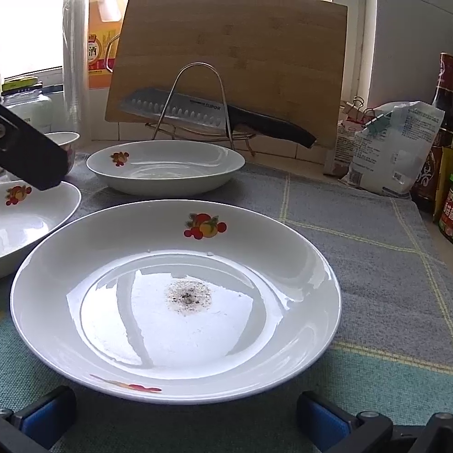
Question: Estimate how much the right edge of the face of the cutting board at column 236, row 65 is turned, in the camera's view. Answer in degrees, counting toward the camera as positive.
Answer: 8

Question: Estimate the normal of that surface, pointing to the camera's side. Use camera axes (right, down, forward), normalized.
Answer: (-0.17, 0.09, -0.98)

